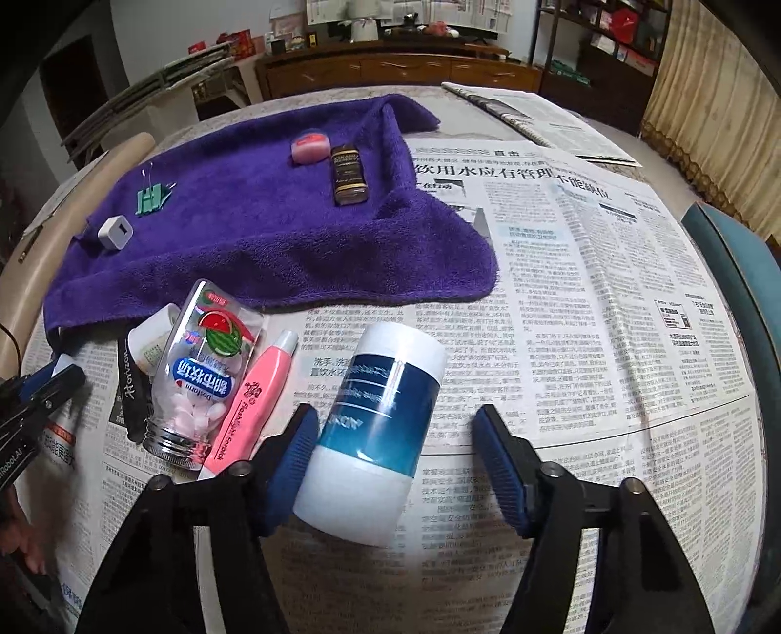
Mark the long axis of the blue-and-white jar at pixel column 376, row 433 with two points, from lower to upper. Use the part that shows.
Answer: column 339, row 538 and column 411, row 327
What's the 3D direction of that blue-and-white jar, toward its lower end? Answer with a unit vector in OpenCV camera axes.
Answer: [-0.31, 0.83, -0.46]
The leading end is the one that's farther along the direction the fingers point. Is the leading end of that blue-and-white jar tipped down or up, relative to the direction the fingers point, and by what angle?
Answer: 49 degrees up
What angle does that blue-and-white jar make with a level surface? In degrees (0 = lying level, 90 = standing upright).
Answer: 2 degrees
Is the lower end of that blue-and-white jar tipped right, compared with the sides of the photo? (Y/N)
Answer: N
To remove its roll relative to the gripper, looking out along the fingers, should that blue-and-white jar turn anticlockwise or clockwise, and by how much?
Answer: turn it 23 degrees anticlockwise
